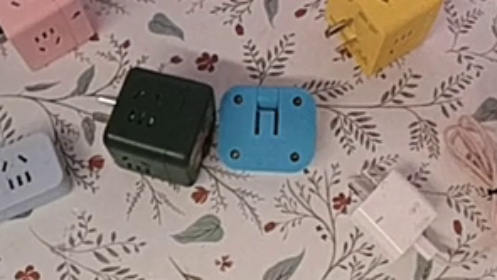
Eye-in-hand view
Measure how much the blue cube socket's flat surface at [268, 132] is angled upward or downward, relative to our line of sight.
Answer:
Up by 5°.
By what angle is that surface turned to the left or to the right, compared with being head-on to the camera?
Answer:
Right by 2°.
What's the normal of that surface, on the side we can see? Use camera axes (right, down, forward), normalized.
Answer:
x=0.01, y=-0.07, z=-1.00
